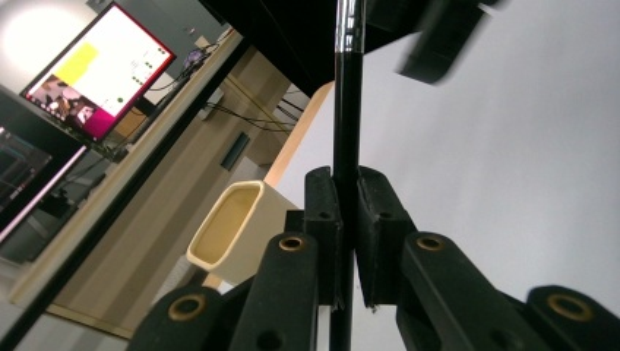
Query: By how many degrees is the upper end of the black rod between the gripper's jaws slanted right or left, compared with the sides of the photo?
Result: 1 degree right
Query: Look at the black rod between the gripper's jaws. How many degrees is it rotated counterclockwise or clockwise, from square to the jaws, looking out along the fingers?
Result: 0 degrees
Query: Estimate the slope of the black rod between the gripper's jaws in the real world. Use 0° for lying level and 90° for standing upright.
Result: 39 degrees
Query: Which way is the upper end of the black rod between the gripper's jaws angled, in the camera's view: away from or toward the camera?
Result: Toward
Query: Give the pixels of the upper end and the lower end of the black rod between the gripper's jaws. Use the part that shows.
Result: x=349, y=0 and x=345, y=350
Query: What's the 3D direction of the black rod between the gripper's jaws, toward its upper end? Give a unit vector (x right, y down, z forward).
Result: x=0.00, y=-0.99, z=-0.11
